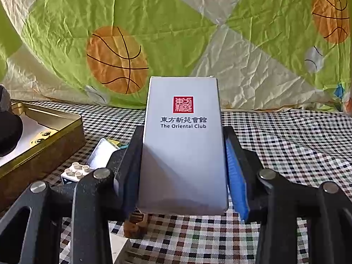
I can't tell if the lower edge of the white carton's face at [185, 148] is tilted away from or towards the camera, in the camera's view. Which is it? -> towards the camera
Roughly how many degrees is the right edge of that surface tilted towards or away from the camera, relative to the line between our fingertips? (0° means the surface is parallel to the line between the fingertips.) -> towards the camera by 1°
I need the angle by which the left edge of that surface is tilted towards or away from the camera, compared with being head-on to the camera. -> 0°
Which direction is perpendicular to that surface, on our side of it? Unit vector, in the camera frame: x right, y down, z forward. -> [-0.04, -0.40, -0.92]
